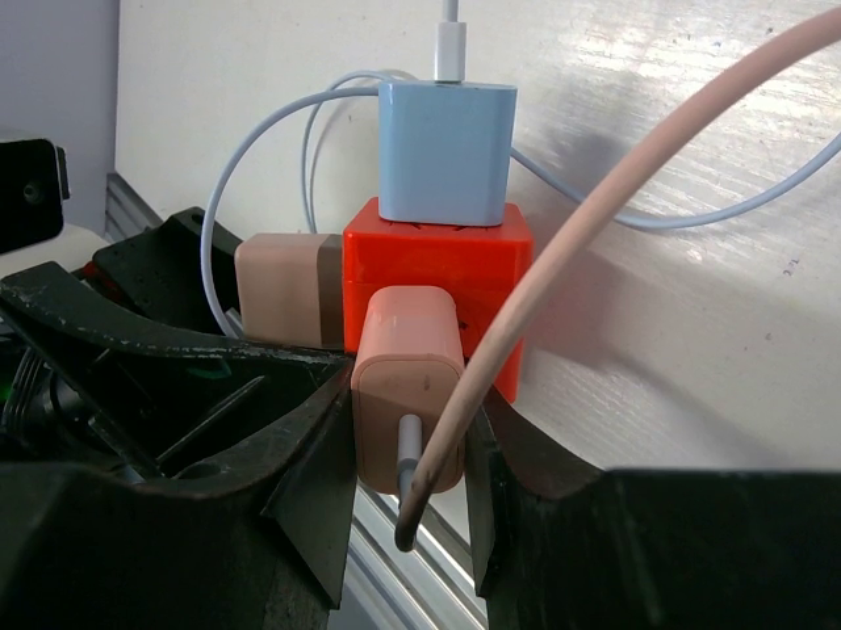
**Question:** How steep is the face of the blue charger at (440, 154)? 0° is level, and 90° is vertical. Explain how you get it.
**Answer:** Normal (right, down, forward): [-0.12, 0.34, -0.93]
Up: [-0.71, 0.11, -0.70]
Result: 39°

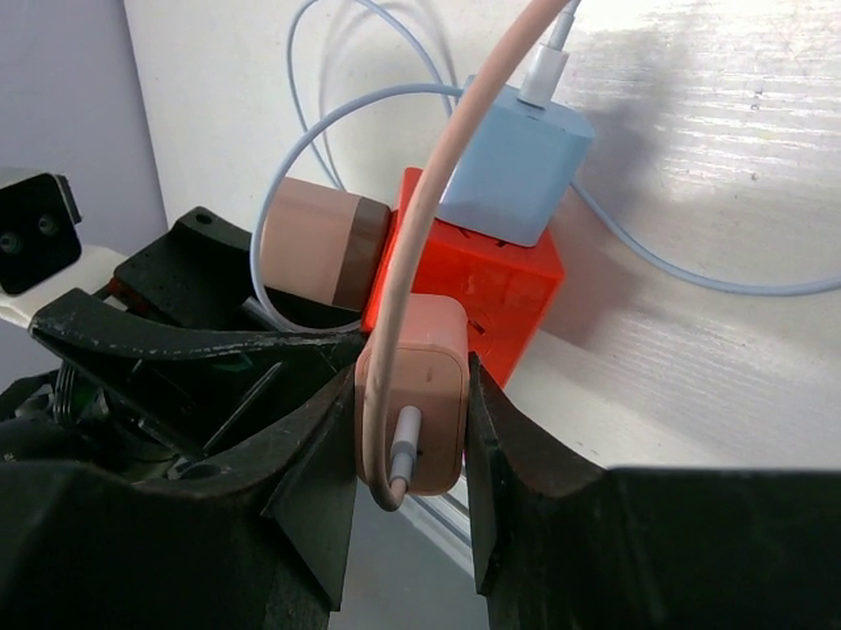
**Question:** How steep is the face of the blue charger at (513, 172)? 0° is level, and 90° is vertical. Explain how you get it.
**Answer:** Normal (right, down, forward): [-0.07, 0.52, -0.85]
Up: [-0.76, 0.26, -0.60]
Result: 46°

